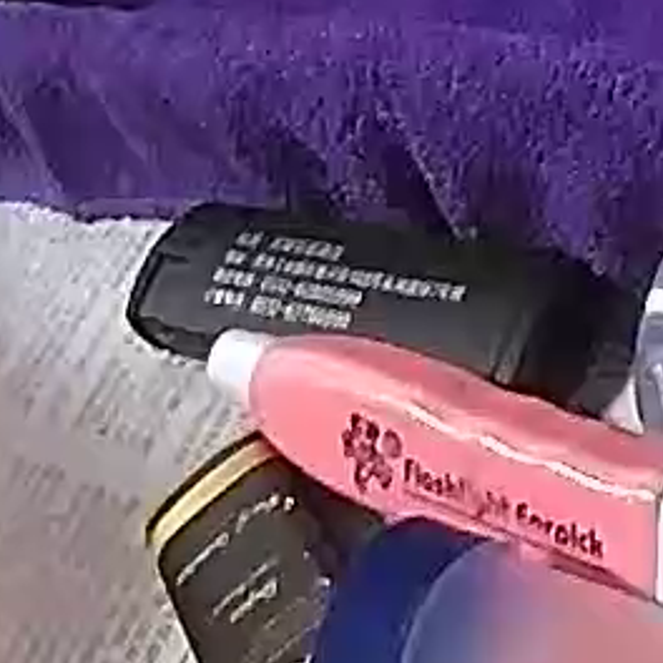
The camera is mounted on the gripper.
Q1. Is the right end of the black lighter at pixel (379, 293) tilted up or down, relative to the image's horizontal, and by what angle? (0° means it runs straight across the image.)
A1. Down by 9°

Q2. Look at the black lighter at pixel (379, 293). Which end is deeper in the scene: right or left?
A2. The left end

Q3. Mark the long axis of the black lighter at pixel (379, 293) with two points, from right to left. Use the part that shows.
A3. (628, 333) and (134, 254)

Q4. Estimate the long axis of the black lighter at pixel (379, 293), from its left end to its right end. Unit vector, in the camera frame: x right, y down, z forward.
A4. x=0.68, y=0.12, z=-0.72

